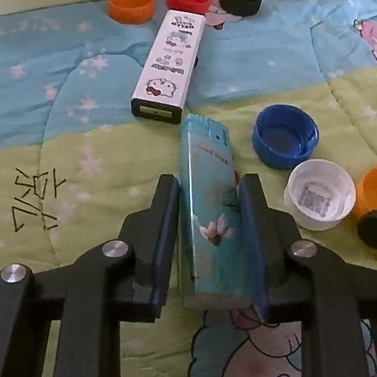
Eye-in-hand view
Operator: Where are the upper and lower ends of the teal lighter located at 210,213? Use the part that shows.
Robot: 204,113 and 216,311
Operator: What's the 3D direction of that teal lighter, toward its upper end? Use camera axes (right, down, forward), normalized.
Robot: (-0.01, -0.85, 0.53)
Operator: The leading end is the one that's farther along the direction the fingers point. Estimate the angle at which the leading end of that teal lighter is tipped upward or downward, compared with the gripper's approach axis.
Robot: upward by 27°
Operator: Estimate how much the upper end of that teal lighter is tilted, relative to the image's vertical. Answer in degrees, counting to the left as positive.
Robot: 4
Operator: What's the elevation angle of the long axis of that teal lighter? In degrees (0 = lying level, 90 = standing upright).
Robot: 7°
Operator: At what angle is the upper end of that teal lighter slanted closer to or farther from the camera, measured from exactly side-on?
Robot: farther from the camera by 31°
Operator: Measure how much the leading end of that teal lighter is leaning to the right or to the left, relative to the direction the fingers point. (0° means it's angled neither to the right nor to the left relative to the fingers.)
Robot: to the left by 3°
